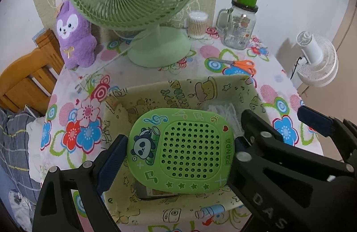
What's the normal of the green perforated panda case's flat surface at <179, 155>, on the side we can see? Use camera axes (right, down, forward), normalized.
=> x=-0.02, y=-0.38, z=-0.92
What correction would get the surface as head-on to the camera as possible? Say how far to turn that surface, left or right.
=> Turn it right by 1 degree
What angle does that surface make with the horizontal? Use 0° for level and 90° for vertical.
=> 2 degrees
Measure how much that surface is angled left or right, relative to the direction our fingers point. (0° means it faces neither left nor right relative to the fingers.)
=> Left by 2 degrees
